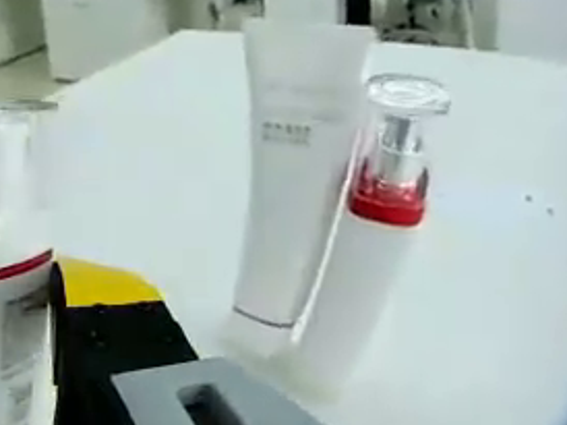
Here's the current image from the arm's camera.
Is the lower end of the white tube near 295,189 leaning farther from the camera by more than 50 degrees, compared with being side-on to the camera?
No.
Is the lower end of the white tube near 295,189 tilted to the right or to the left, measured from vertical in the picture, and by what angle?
9 degrees left.
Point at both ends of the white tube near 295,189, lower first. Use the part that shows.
254,354 and 305,19
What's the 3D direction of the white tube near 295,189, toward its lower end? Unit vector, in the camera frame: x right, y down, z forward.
[-0.12, 0.86, 0.50]
